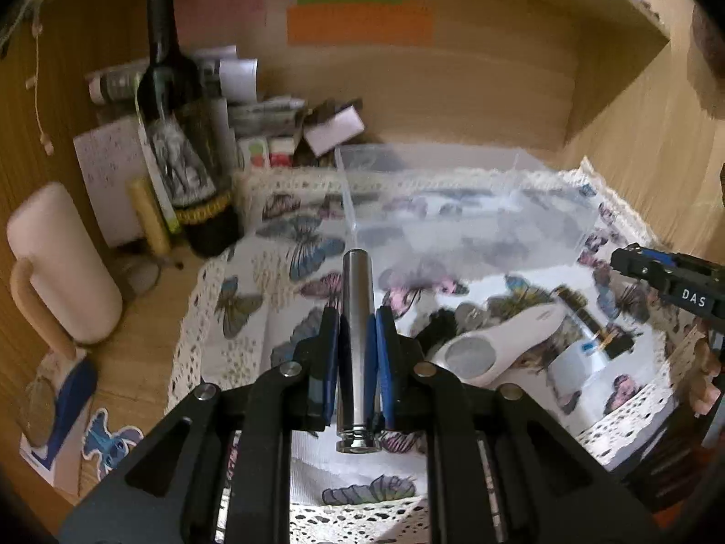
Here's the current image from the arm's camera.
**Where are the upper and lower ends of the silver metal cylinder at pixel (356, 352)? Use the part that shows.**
(358, 249) and (355, 453)

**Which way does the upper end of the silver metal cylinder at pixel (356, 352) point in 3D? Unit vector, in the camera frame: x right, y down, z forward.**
[0.00, -0.72, 0.70]

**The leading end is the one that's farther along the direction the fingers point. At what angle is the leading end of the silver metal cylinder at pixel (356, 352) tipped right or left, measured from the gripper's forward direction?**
1 deg right

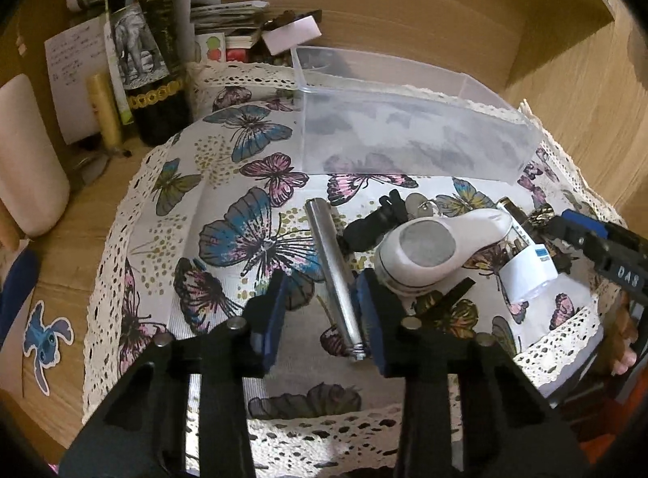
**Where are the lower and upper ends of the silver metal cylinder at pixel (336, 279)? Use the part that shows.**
(357, 360) and (315, 198)

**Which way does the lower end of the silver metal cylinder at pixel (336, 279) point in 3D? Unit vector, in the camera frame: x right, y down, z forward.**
[0.21, 0.82, -0.54]

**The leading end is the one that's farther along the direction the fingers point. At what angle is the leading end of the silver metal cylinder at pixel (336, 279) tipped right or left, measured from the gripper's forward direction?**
14 deg left

